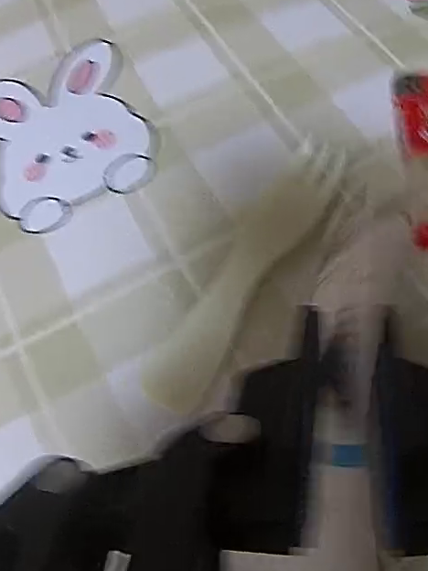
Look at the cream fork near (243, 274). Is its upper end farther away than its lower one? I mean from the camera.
Yep.
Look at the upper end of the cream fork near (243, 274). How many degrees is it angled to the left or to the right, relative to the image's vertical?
34° right.
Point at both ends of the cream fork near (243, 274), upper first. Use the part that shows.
(330, 145) and (158, 404)
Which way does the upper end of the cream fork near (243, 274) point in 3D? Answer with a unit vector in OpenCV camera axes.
x=0.54, y=-0.78, z=0.31
